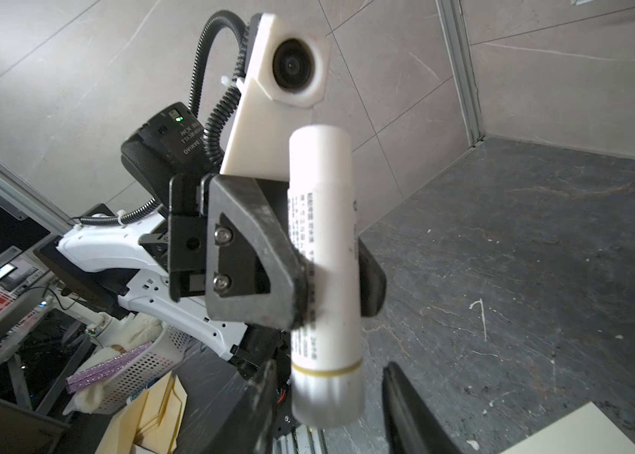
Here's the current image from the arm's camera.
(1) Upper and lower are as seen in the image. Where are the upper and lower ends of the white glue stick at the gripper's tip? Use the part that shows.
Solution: x=321, y=125 and x=333, y=427
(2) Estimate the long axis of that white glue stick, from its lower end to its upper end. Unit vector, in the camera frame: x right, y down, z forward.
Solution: [-0.04, -1.00, 0.07]
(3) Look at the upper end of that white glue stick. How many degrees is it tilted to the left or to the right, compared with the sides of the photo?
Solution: 2 deg to the left.
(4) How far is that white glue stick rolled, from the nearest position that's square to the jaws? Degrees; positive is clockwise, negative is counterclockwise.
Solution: -3
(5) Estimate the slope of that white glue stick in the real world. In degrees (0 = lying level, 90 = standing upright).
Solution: 44 deg.
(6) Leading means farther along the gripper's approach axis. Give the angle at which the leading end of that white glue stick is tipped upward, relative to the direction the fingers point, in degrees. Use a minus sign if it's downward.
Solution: 60
